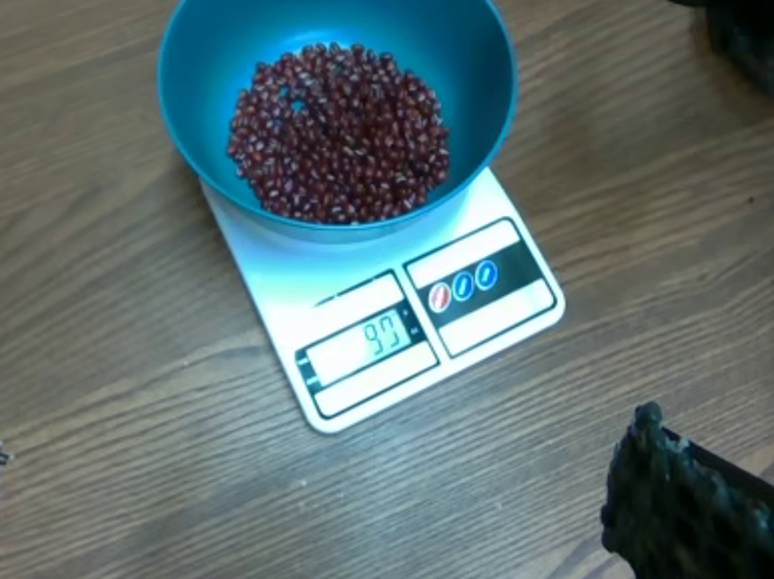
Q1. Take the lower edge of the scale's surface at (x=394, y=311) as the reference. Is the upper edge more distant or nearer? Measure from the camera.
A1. more distant

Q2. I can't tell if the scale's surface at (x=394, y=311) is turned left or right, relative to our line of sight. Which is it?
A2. right

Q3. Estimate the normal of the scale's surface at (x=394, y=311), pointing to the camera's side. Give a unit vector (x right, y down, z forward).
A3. (0.14, -0.18, -0.97)

